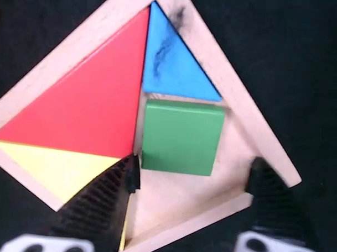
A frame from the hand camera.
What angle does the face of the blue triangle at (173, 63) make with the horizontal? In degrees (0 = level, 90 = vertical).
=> 3°
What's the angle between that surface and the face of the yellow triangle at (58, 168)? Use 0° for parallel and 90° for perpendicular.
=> 3°
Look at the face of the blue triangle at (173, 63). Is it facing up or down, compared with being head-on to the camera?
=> down
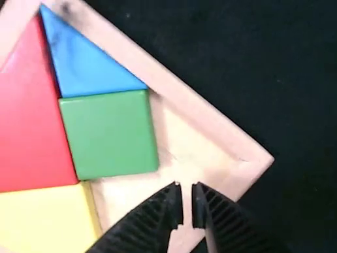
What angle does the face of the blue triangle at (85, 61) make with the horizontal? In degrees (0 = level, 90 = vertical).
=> 1°
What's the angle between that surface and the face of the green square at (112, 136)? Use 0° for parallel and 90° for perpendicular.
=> 2°
